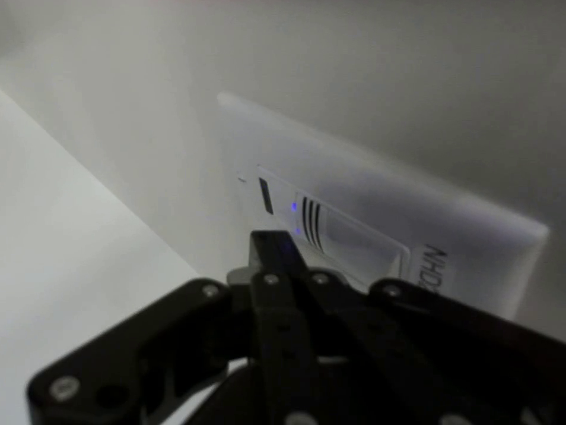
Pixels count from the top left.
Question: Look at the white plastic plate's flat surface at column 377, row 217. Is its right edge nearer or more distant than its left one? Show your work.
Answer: Normal (right, down, forward): [-0.70, 0.48, -0.53]
Result: Nearer

